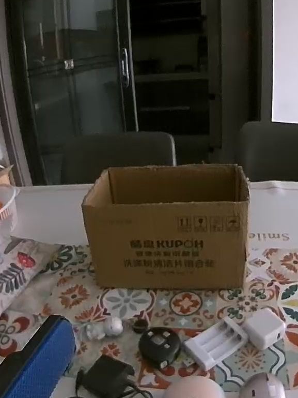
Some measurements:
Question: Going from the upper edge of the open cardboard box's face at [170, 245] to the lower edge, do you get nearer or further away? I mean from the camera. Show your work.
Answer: Normal (right, down, forward): (-0.15, 0.45, -0.88)
Result: further away

